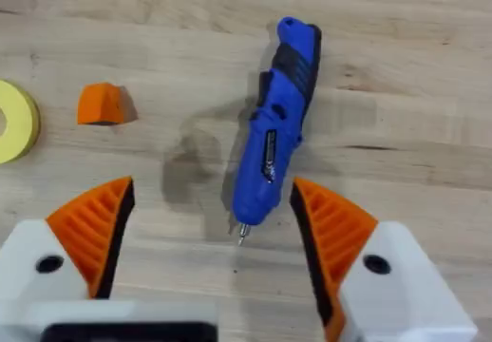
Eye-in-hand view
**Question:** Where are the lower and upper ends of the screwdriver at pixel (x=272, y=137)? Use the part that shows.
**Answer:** (x=238, y=244) and (x=309, y=21)

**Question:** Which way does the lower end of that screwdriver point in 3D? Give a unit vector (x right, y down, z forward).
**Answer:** [-0.30, 0.95, 0.03]

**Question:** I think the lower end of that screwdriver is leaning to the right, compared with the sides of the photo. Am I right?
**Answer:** No.

